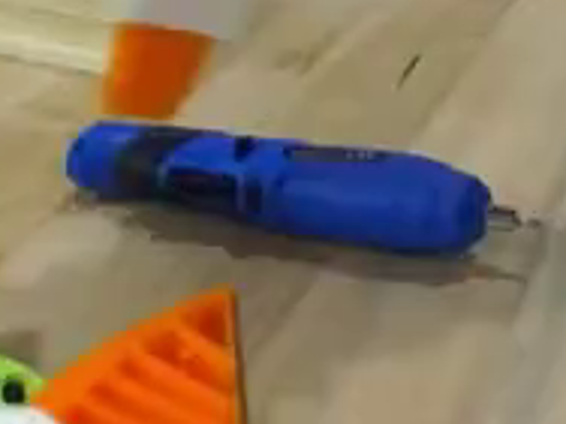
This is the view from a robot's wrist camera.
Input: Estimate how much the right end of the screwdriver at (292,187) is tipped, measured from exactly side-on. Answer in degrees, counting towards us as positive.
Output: 18
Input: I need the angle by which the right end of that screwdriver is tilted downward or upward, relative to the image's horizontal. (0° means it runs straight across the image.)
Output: Downward by 10 deg.
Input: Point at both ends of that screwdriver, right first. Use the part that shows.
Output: (518,226) and (68,149)
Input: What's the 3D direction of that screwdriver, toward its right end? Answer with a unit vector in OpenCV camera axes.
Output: [0.94, 0.17, -0.30]
